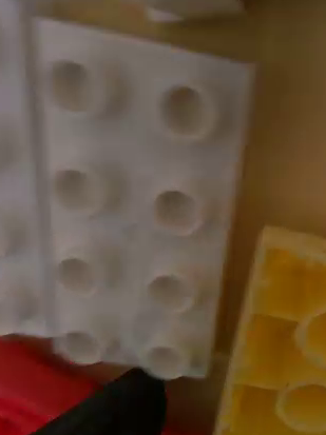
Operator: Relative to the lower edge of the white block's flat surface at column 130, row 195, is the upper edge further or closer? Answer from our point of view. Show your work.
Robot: Normal (right, down, forward): x=-0.32, y=0.38, z=-0.87
Result: closer
